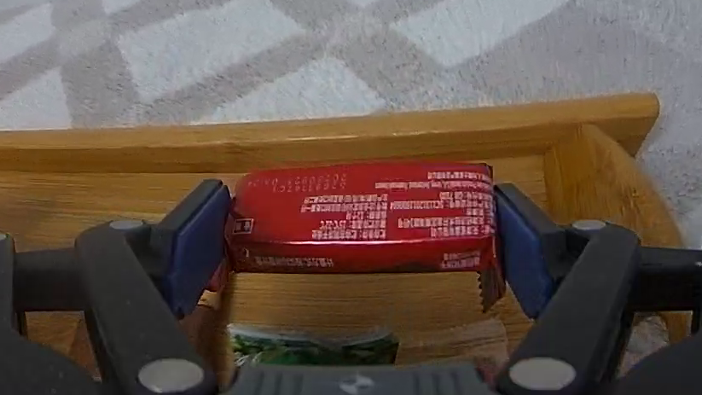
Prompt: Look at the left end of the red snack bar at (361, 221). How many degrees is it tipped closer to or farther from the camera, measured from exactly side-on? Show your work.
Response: Ends: left (225, 221); right (496, 215)
Axis, right to left (right, down, forward): x=-0.99, y=0.03, z=0.10
Result: farther from the camera by 5 degrees

